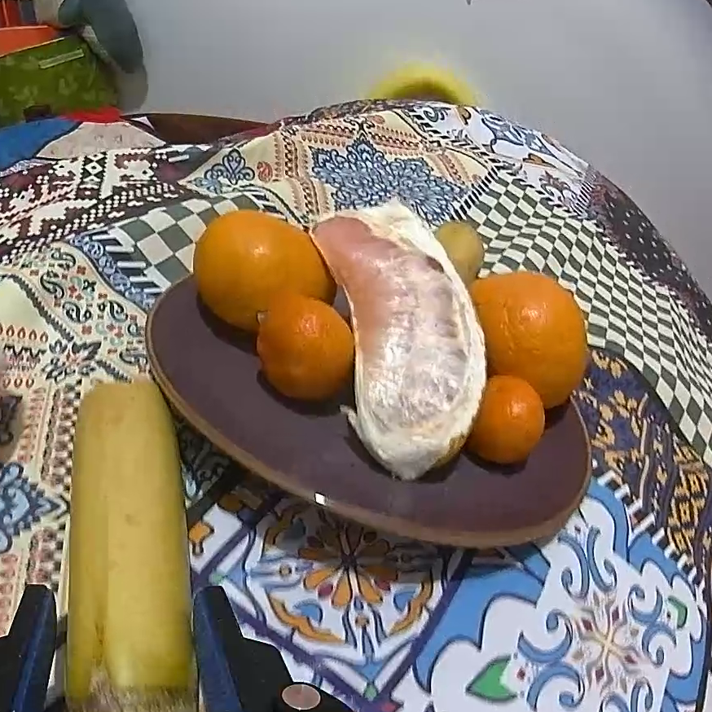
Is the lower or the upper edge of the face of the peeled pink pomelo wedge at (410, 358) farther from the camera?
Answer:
upper
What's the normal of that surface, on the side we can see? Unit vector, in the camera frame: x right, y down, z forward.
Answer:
(-0.01, -0.51, -0.86)
